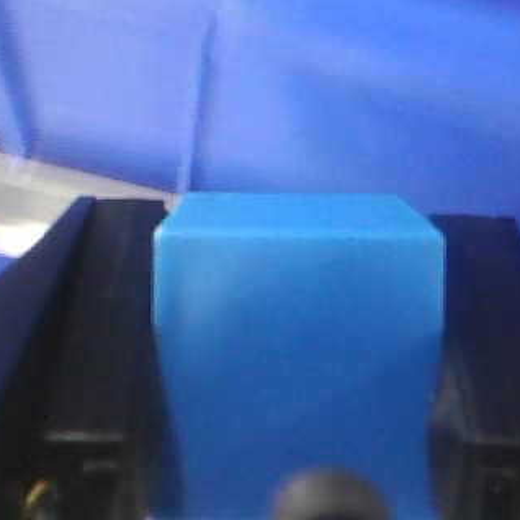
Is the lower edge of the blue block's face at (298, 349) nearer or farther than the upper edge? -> Farther
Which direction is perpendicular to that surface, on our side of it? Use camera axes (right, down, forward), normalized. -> [-0.01, 0.25, -0.97]
